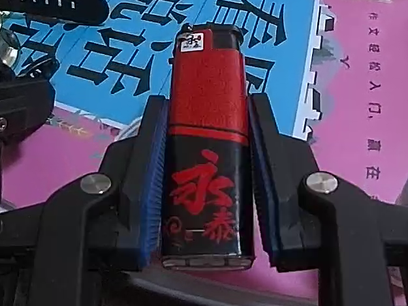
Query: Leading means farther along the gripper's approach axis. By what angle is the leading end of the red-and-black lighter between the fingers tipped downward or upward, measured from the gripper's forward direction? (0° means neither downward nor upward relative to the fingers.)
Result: Up by 29 degrees.
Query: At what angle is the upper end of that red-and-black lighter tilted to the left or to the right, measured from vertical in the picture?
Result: 0 degrees.
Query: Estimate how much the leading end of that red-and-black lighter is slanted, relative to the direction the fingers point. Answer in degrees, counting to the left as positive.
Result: 0
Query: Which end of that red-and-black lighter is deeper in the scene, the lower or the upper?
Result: Upper.
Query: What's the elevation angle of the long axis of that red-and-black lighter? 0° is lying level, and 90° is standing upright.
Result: 4 degrees.
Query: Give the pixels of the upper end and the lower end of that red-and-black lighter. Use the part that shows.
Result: x=209, y=23 and x=207, y=269
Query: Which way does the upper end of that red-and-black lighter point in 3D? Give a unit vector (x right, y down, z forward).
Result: (0.01, -0.91, 0.42)
